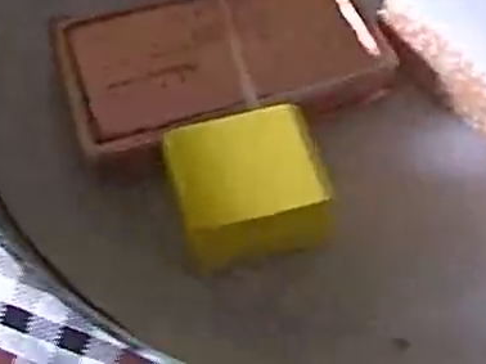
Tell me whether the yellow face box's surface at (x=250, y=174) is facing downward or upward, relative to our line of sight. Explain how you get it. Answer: Normal (right, down, forward): (-0.10, -0.34, -0.94)
Result: Up.
